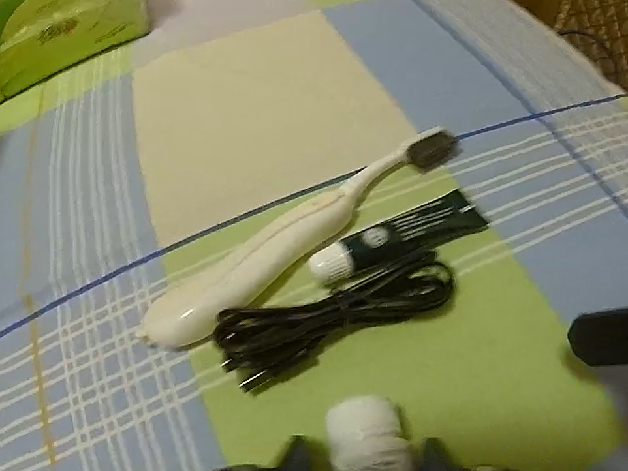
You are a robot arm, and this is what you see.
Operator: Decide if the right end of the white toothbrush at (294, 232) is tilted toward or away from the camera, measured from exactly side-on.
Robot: Away
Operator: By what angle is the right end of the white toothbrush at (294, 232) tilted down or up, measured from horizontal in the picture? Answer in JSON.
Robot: {"direction": "up", "degrees": 36}
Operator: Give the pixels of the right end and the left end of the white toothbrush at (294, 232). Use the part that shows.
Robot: (450, 129) and (146, 346)
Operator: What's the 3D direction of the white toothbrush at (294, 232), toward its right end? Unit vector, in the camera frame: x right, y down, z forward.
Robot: x=0.76, y=-0.55, z=0.35
